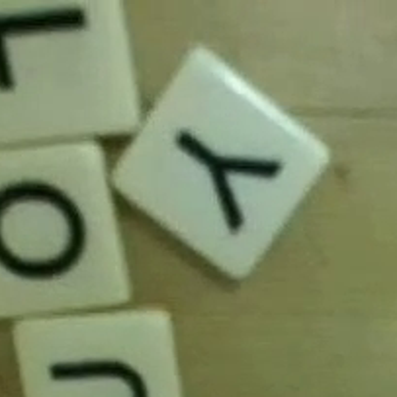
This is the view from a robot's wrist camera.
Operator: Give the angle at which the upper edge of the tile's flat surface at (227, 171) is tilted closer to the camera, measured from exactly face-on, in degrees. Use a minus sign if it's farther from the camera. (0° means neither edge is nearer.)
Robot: 7
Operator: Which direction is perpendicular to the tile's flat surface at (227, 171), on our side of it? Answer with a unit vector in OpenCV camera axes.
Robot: (-0.13, 0.13, -0.98)
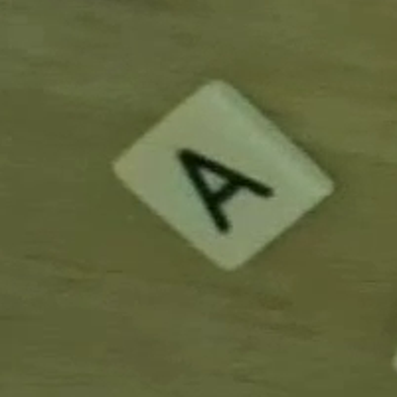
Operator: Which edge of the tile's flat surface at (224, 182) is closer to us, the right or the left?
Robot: the right edge
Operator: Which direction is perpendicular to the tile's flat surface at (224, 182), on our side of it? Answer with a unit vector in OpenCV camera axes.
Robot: (-0.50, 0.31, -0.81)
